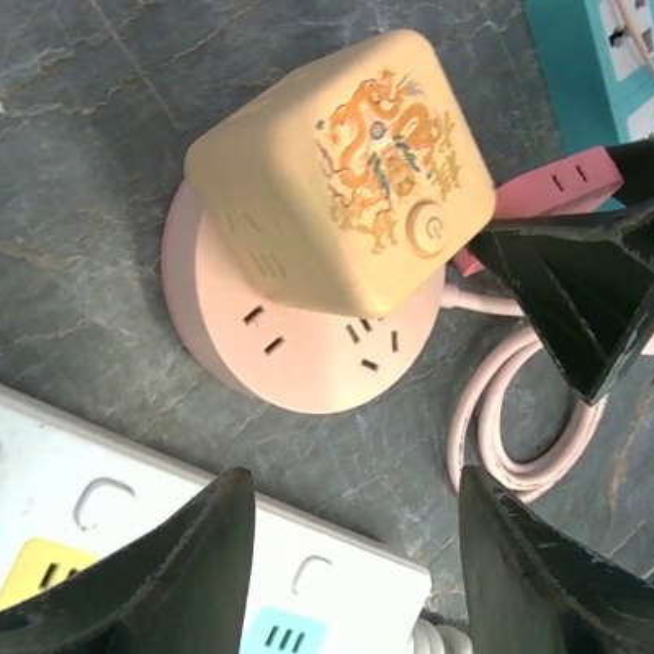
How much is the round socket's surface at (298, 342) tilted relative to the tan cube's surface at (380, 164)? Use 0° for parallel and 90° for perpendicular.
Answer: 2°
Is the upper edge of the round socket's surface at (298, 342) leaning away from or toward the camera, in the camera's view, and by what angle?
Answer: 9° toward the camera
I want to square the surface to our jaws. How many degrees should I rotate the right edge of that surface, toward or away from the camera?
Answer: turn it 35° toward the camera
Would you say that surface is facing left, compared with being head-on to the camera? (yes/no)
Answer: no
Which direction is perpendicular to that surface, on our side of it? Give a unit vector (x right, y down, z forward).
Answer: x=0.54, y=0.11, z=-0.83
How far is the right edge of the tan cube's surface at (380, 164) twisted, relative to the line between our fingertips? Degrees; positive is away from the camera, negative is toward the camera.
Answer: 33
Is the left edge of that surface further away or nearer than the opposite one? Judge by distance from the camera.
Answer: nearer
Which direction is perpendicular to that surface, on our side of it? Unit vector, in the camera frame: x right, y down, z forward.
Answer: x=0.50, y=0.10, z=-0.86
